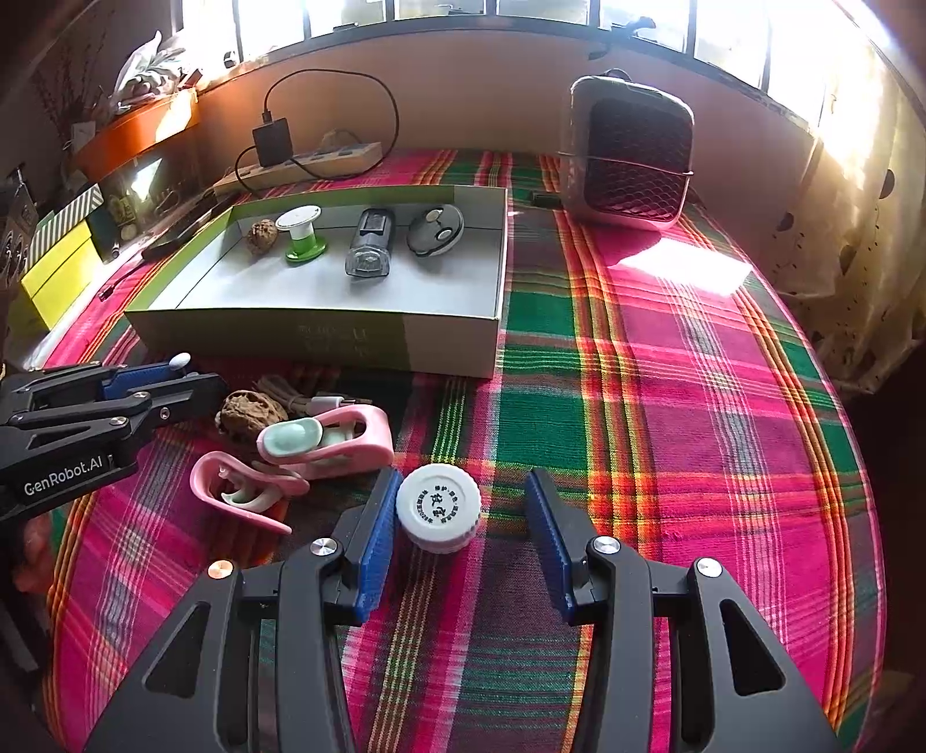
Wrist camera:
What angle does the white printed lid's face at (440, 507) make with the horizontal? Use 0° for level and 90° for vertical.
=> 7 degrees
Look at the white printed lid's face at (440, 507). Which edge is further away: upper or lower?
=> upper
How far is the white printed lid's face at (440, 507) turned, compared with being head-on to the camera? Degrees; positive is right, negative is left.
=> -3
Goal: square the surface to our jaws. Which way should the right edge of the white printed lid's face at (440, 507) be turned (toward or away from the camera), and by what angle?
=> 0 degrees
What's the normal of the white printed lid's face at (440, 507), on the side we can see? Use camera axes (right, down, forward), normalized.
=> [0.00, -0.55, -0.84]
